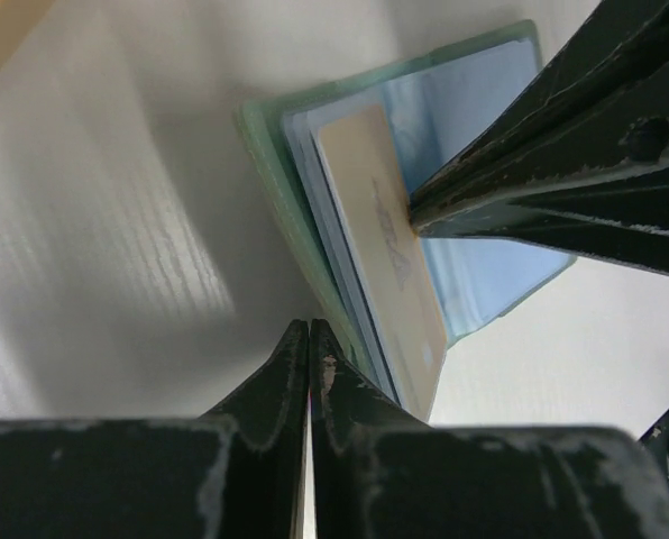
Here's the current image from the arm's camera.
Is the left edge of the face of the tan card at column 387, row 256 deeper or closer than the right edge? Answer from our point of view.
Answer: Closer
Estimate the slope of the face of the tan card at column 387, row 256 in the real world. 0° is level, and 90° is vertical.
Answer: 33 deg
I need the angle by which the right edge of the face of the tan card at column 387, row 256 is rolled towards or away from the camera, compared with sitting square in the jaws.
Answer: Away from the camera by 60 deg
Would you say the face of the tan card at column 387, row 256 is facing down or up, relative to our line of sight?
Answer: Up
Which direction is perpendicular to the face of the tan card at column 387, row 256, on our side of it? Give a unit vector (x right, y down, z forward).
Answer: x=0.88, y=-0.14, z=-0.45
